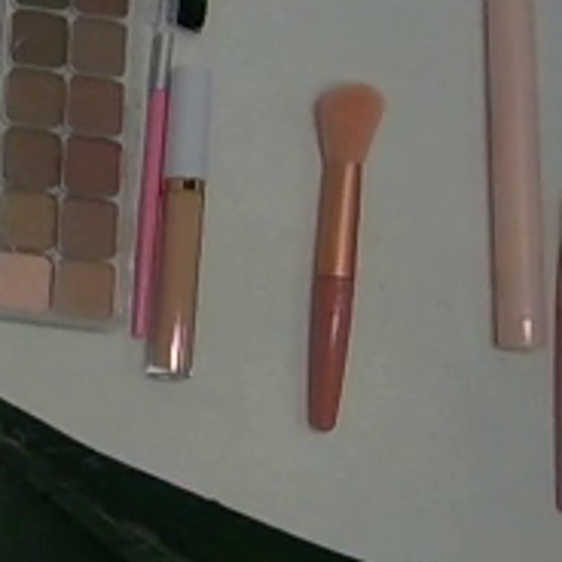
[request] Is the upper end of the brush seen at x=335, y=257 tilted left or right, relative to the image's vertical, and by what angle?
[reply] Right by 5°
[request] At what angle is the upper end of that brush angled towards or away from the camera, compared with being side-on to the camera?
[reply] Away from the camera by 13°
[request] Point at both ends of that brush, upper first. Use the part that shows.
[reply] x=351, y=83 and x=320, y=429
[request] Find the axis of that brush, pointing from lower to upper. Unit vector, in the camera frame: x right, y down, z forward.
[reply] [0.09, -0.97, 0.20]
